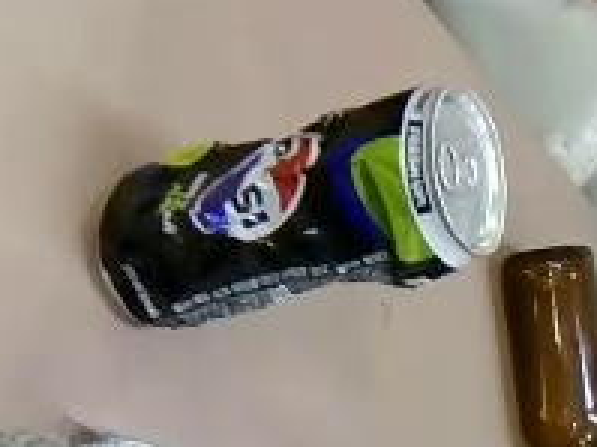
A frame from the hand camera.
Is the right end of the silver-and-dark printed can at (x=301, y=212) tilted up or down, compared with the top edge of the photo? Up.
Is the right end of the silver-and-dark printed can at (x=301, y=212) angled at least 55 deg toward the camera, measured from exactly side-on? Nope.
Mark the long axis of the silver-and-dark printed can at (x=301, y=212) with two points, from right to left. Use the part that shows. (x=505, y=163) and (x=100, y=269)
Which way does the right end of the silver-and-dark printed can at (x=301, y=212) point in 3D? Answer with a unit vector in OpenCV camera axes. [0.84, -0.21, -0.49]
